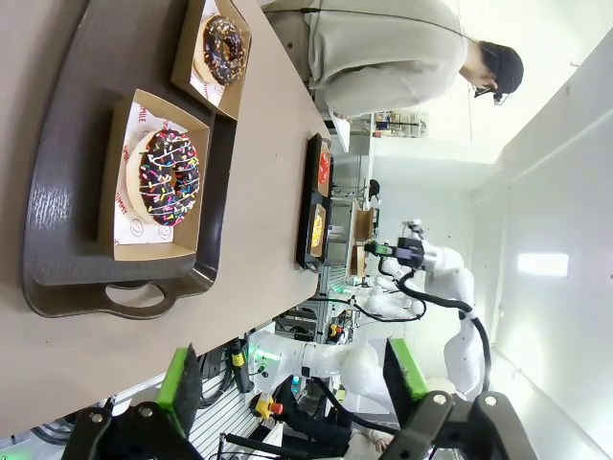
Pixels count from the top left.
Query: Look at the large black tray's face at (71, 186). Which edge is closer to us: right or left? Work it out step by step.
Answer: Normal (right, down, forward): (0.96, 0.09, -0.25)
Result: The left edge.
